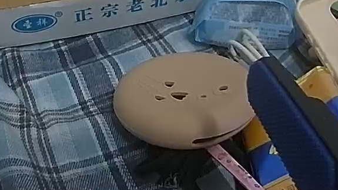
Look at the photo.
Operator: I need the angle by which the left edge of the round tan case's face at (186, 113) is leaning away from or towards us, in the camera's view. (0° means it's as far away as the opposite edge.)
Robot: Towards by 3°.
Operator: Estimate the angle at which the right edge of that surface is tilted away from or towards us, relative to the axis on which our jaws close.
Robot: Towards by 5°.
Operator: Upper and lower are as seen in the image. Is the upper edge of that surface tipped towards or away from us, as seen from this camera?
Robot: Away.
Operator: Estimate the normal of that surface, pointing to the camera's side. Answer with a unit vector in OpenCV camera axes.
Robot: x=0.00, y=-0.80, z=-0.60
